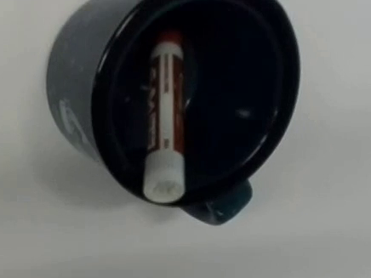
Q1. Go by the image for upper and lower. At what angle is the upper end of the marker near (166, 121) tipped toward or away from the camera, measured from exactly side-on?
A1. away from the camera by 44 degrees

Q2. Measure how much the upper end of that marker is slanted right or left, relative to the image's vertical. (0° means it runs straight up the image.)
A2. right by 2 degrees

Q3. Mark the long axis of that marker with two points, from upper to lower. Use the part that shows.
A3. (169, 31) and (163, 204)

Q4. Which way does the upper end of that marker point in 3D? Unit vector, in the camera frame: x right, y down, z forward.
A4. [-0.02, -0.75, 0.67]

